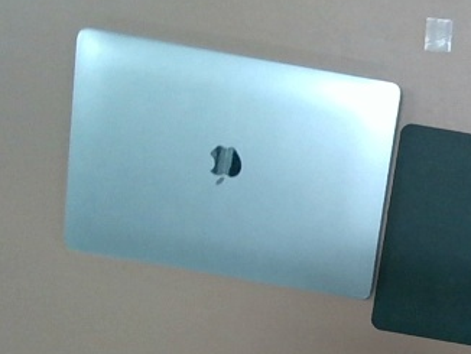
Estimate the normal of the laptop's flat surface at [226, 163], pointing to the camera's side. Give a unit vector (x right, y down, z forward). x=-0.38, y=0.08, z=-0.92
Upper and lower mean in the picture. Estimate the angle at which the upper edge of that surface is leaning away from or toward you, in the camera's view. toward me by 4 degrees
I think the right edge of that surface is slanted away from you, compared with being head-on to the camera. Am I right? nope
